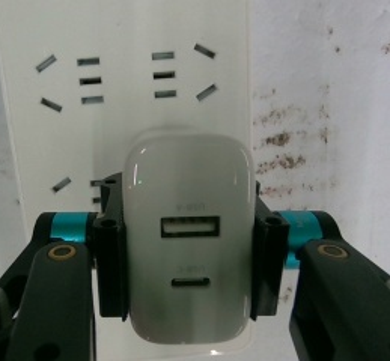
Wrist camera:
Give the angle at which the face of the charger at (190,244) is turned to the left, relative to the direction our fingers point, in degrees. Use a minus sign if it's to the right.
1
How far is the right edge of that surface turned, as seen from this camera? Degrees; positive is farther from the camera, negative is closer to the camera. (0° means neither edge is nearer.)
8
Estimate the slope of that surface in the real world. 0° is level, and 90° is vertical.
3°
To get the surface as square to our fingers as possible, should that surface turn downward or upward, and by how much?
turn it 9° down
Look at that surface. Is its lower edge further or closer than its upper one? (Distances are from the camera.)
further
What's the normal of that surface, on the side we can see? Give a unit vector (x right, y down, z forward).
(0.15, 0.16, -0.98)
